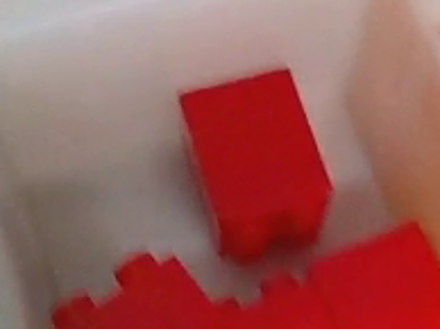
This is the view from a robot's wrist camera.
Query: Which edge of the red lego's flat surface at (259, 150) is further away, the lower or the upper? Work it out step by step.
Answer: Normal (right, down, forward): [0.00, -0.37, -0.93]
Result: upper
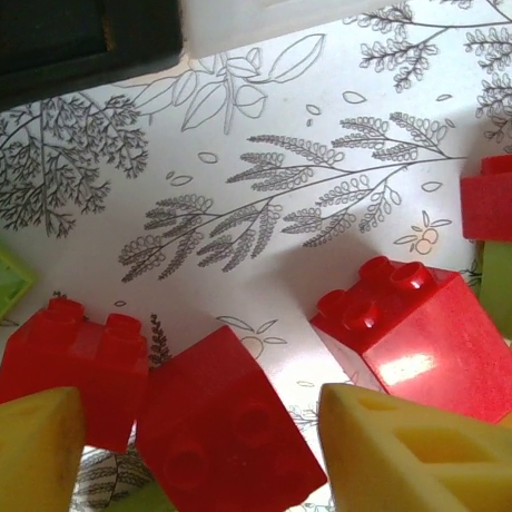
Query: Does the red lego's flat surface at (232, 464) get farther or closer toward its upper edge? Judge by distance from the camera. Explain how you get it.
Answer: Normal (right, down, forward): [0.23, 0.10, -0.97]
Result: closer
